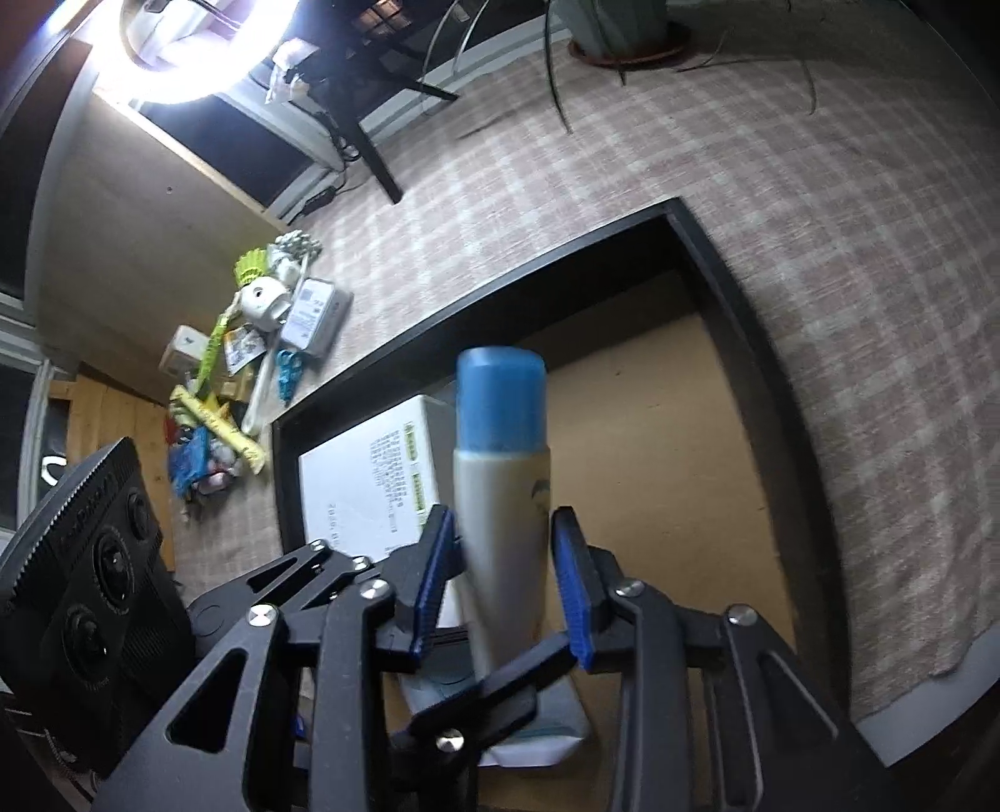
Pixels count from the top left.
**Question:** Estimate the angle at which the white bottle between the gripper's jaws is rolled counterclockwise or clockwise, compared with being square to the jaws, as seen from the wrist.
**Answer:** 1 deg counterclockwise.

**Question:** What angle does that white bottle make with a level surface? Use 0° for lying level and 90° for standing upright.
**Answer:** 9 deg.

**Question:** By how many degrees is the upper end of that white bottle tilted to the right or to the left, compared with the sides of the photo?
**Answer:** 1 deg to the left.

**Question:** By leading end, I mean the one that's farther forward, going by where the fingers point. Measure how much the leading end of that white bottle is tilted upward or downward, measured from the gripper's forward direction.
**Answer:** 72 deg upward.

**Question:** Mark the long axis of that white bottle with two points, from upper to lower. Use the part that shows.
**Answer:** (500, 347) and (507, 678)

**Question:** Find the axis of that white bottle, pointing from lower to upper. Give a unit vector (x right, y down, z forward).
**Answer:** x=-0.02, y=-1.00, z=0.08

